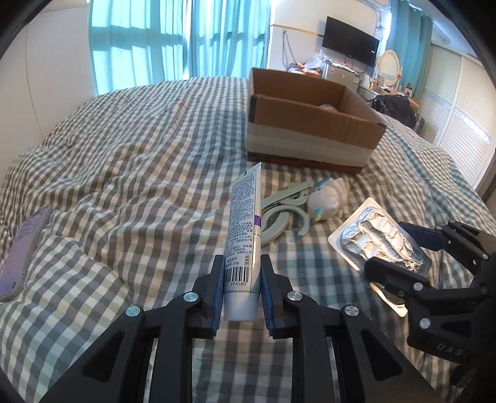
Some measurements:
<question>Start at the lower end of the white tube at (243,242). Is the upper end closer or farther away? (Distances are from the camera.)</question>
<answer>farther away</answer>
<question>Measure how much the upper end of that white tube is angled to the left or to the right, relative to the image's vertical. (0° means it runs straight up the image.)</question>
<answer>to the right by 3°</answer>
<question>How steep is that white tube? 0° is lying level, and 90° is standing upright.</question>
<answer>2°</answer>
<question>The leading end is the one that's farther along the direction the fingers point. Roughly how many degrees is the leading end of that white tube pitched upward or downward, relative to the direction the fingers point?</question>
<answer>upward by 40°</answer>
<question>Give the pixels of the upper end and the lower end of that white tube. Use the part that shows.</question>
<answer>(248,162) and (239,322)</answer>
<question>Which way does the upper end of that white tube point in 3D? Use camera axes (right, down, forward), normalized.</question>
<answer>x=0.04, y=-0.78, z=0.62</answer>
